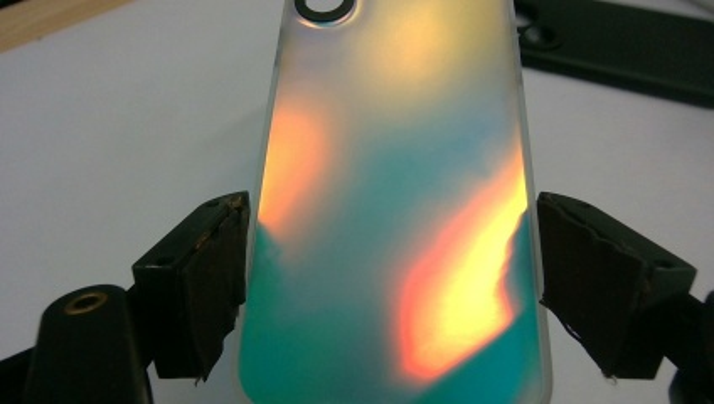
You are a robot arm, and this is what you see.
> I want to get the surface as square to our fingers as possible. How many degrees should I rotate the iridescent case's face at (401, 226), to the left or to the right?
turn it right by 7°
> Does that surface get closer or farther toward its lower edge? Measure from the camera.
closer
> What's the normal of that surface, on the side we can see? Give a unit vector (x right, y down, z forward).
(-0.10, -0.30, -0.95)
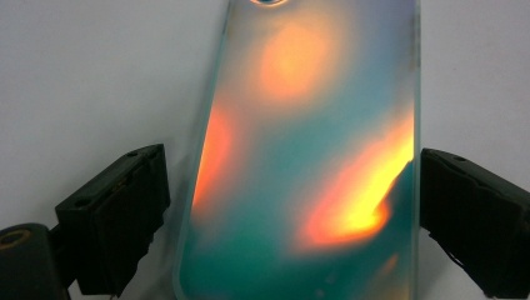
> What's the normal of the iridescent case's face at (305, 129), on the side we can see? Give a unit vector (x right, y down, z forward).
(-0.01, -0.24, -0.97)
